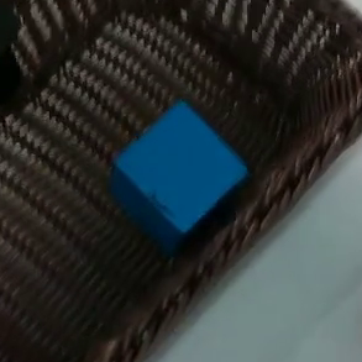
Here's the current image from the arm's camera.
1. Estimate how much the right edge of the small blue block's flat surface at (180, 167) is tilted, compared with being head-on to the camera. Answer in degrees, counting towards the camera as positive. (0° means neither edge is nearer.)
1
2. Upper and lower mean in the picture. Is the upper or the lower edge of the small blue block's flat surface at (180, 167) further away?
Upper.
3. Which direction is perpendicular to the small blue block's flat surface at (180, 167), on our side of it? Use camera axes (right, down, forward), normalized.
[-0.01, -0.52, -0.85]
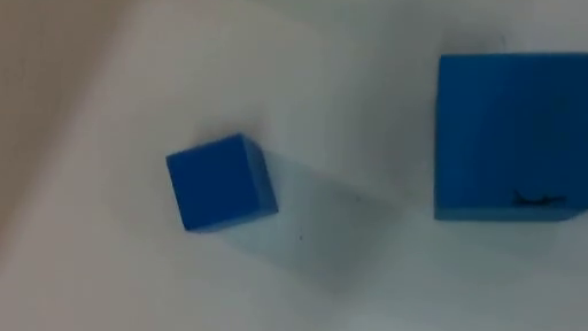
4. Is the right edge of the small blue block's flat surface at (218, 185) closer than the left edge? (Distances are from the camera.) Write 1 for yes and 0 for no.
1
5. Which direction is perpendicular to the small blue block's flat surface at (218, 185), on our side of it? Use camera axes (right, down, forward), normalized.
[-0.13, -0.13, -0.98]
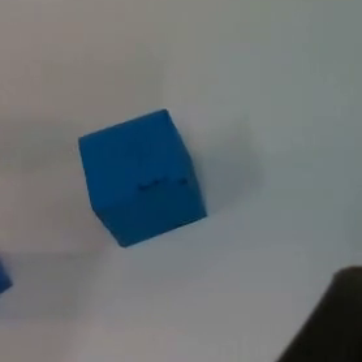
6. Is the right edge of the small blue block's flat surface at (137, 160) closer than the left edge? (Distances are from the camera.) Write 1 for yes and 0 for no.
1
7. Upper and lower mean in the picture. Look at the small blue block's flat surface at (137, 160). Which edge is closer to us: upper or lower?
Lower.
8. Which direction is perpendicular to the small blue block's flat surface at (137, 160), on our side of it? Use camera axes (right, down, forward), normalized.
[-0.22, -0.51, -0.83]
